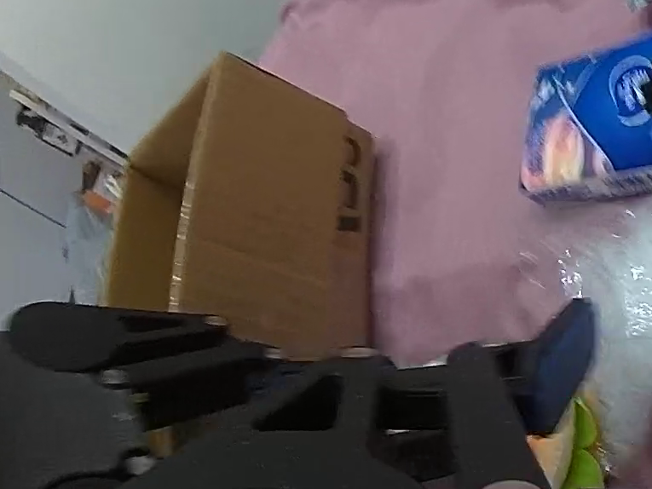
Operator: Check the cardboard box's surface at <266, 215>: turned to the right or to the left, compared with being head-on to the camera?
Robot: to the right
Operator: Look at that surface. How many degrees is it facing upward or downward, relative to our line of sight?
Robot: 19 deg upward
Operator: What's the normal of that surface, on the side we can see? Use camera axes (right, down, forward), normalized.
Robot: [0.52, -0.27, -0.81]
